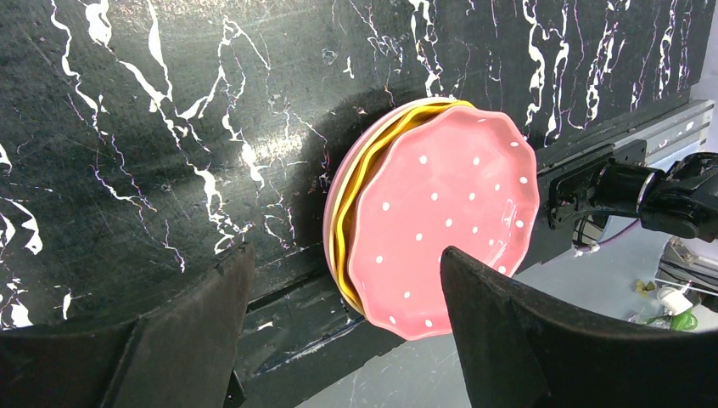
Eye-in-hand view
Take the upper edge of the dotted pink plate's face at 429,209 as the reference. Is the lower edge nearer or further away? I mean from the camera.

Further away.

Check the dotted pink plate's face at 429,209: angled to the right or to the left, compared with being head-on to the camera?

To the right.

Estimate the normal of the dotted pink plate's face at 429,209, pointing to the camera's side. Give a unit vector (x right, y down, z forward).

(0.48, 0.29, -0.83)

